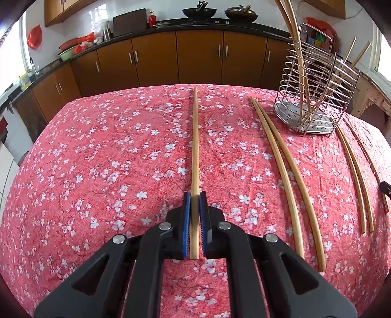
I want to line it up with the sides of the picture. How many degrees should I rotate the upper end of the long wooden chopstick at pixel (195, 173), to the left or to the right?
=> 0 degrees
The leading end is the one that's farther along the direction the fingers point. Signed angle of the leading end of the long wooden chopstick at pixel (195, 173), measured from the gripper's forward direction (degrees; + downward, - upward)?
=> -35
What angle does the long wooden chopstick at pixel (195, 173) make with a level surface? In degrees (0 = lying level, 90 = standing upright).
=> 0 degrees
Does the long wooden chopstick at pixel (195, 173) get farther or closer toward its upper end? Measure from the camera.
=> Farther
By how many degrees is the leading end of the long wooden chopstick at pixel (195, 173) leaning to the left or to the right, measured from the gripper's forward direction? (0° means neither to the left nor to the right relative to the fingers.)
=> Right by 1 degree
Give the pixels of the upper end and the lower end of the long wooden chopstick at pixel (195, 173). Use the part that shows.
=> (195, 87) and (195, 259)
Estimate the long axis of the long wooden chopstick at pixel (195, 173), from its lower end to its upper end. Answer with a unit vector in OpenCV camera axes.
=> (0.00, -0.77, 0.63)
